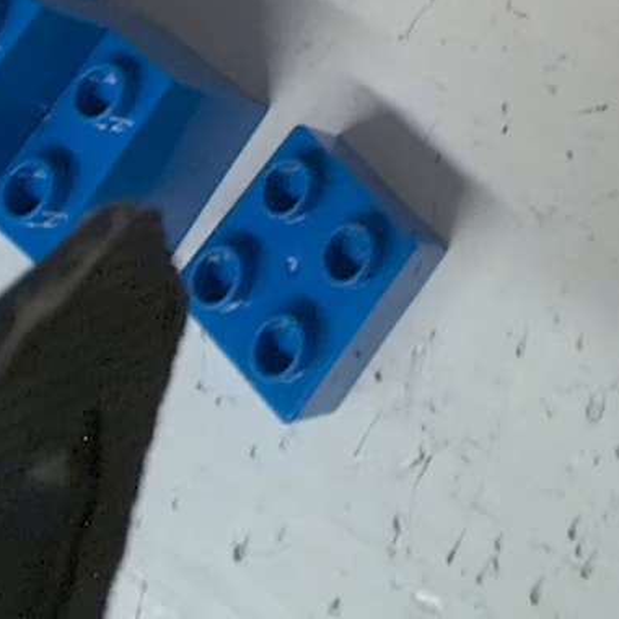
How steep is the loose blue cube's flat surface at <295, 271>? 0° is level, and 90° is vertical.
2 deg
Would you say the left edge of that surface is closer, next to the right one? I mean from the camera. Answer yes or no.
no
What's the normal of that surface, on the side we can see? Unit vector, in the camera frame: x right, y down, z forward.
x=-0.37, y=-0.05, z=-0.93
